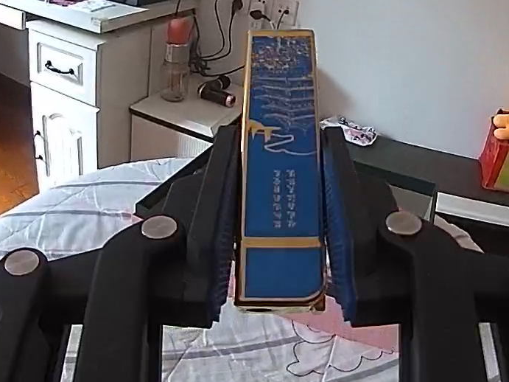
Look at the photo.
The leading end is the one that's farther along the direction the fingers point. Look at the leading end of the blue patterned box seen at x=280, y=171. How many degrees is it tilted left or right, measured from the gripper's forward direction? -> 0°
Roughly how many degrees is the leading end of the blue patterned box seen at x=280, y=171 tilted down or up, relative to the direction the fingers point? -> Up by 29°
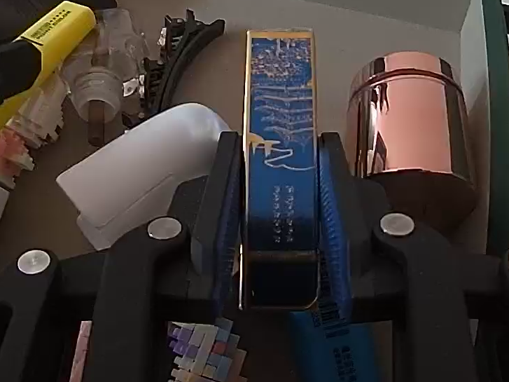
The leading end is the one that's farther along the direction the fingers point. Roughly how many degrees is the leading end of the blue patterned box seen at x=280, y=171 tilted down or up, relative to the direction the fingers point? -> Up by 37°
